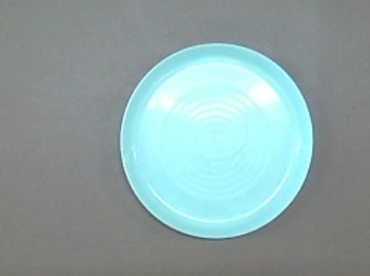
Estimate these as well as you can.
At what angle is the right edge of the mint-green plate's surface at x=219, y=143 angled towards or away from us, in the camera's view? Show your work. Normal (right, down, forward): (0.03, -0.04, -1.00)
Result: 5° away.
